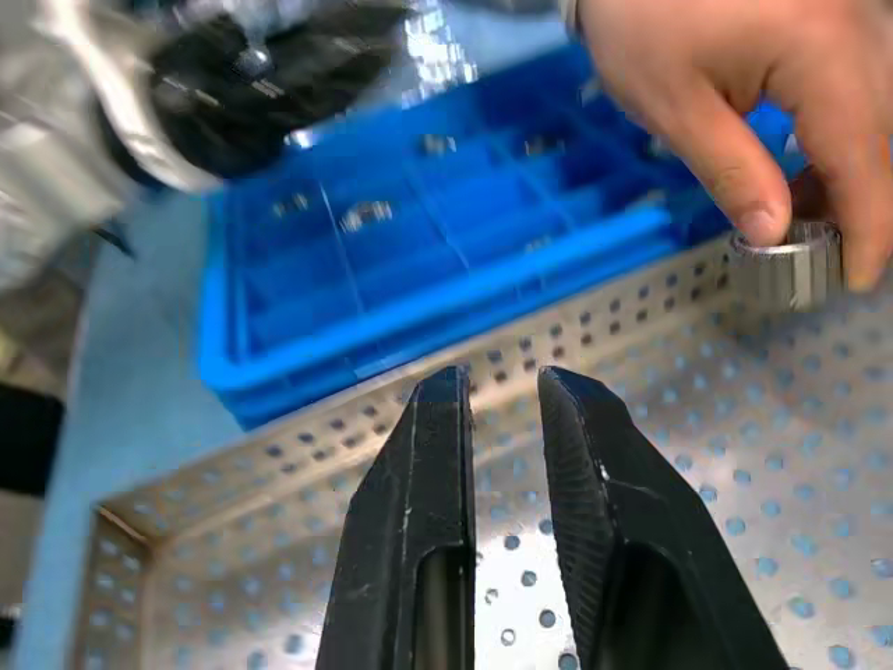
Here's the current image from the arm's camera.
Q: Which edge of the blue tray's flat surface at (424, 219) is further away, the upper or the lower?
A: upper
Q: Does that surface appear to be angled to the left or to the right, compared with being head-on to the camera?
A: left
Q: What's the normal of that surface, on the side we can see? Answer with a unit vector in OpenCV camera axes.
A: (-0.22, -0.67, -0.71)
